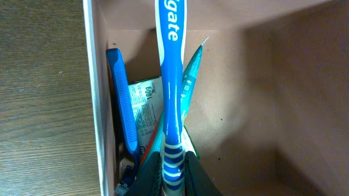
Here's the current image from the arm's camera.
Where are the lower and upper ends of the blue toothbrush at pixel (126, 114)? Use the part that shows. (140, 182) and (114, 48)
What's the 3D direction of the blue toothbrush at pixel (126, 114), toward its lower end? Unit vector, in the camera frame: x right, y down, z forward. (0.20, 0.98, -0.03)
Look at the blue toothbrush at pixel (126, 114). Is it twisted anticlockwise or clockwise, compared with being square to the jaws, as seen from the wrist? Anticlockwise
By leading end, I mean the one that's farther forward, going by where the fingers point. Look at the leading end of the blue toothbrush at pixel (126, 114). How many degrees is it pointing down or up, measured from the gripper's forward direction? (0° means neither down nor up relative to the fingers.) Up by 62°
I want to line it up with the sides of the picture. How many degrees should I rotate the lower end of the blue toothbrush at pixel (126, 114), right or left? Turn it left by 11°
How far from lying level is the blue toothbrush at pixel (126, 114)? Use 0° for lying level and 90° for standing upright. 6°
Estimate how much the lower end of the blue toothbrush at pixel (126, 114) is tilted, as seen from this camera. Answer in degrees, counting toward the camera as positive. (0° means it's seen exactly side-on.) 0
